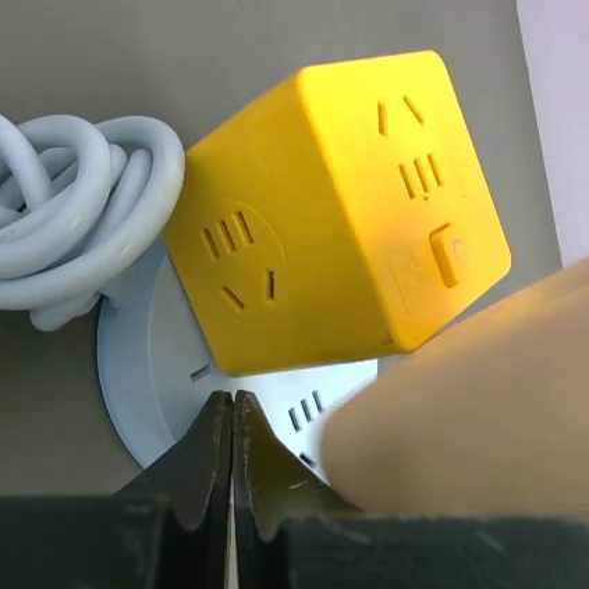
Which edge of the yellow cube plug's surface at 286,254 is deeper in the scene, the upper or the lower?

lower

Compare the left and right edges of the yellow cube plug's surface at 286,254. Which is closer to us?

right

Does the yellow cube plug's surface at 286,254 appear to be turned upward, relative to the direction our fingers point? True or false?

true

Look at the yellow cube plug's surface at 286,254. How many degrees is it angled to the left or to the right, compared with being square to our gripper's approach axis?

40 degrees left

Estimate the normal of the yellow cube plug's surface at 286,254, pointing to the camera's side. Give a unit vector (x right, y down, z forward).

[-0.55, 0.37, -0.75]

